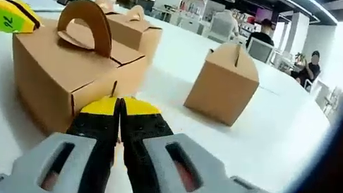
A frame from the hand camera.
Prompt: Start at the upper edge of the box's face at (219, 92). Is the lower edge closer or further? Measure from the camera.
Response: Further

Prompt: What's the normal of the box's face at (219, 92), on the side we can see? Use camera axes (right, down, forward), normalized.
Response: [-0.32, 0.43, -0.84]

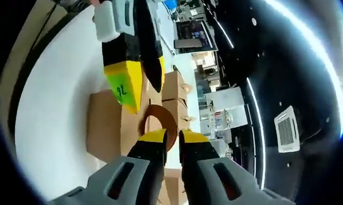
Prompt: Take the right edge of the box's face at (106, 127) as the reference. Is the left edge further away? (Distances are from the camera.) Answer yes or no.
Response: Yes

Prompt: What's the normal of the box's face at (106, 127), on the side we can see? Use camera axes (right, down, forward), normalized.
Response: [-0.39, -0.24, -0.89]

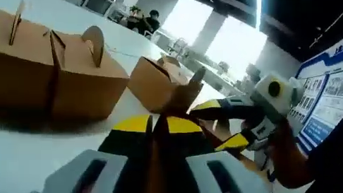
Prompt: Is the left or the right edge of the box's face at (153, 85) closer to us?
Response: Right

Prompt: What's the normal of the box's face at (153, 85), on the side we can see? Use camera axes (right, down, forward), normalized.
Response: [-0.42, 0.06, -0.90]

